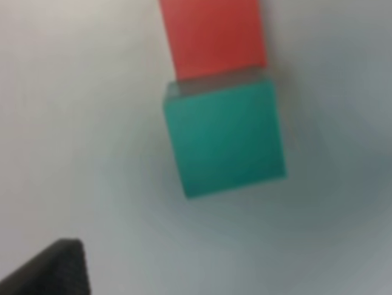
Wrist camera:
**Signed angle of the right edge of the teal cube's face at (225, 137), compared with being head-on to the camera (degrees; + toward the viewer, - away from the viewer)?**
-5

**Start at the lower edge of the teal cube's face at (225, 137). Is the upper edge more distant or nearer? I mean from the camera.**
Nearer

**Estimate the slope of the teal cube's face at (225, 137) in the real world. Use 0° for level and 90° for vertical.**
3 degrees

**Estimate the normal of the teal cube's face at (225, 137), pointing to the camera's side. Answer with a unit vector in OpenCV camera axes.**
x=0.01, y=0.33, z=-0.94

